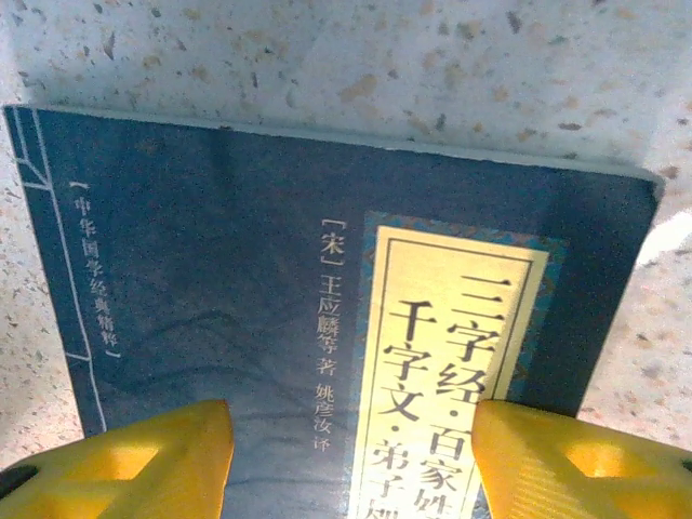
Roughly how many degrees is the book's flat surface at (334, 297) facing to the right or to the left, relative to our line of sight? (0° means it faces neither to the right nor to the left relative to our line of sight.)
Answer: 17 degrees left.
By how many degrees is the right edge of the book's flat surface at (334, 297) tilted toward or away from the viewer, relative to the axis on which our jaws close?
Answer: 14 degrees toward.
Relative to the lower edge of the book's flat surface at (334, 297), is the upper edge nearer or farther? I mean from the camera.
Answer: Nearer.
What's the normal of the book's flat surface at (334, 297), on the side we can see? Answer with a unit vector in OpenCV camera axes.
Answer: x=-0.24, y=0.38, z=-0.89
